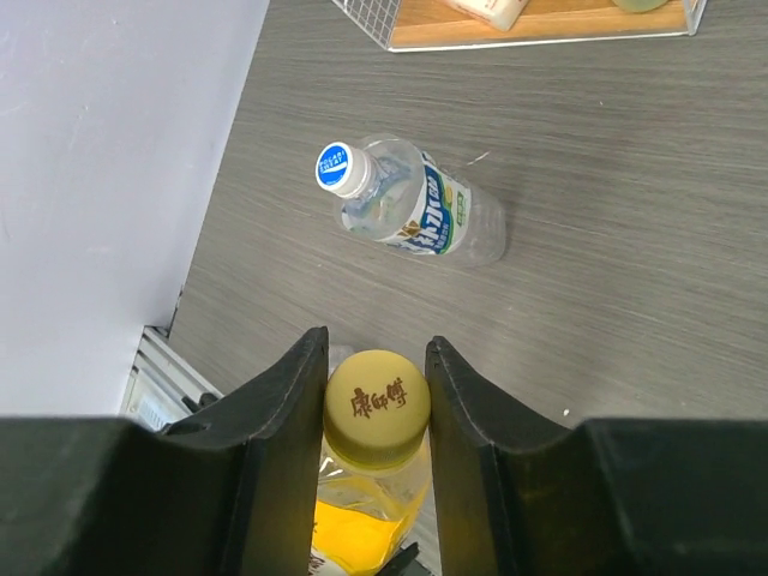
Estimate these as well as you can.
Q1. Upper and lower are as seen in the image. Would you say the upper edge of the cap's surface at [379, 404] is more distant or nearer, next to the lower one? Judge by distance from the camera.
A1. more distant

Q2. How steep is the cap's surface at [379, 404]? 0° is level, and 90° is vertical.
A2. 47 degrees

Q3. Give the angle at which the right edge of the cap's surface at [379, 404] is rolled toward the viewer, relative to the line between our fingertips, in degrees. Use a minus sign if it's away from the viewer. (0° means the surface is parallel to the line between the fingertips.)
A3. -4

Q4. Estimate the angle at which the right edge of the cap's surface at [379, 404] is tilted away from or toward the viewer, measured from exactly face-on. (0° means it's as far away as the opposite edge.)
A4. away by 3 degrees

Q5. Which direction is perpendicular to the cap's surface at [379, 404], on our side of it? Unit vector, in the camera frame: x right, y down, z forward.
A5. x=0.06, y=-0.56, z=-0.82

